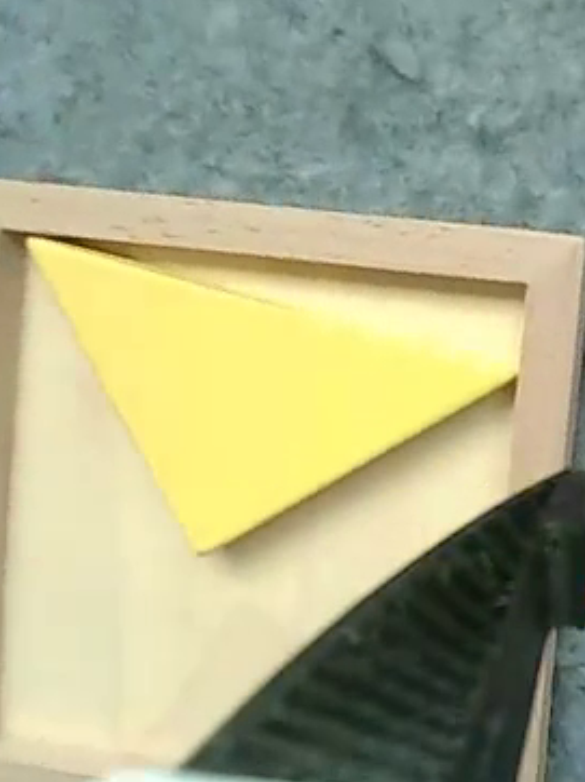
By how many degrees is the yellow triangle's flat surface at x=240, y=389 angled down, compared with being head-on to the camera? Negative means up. 6
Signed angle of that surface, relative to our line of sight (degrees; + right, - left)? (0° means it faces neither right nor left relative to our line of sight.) -30
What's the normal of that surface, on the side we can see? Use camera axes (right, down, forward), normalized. (-0.46, 0.09, -0.88)
